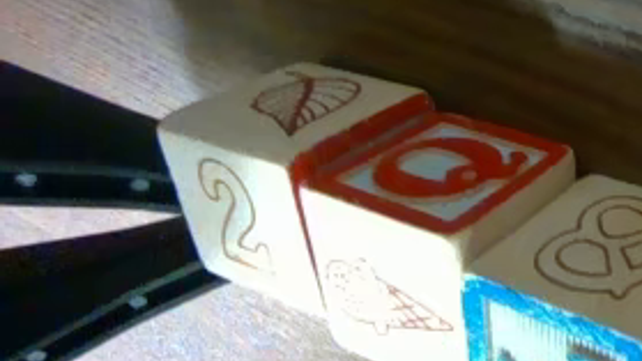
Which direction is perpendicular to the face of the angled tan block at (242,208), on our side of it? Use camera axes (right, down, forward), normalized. [-0.75, 0.42, -0.52]
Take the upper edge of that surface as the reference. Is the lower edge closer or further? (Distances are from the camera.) Further.
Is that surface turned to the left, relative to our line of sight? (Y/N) Y
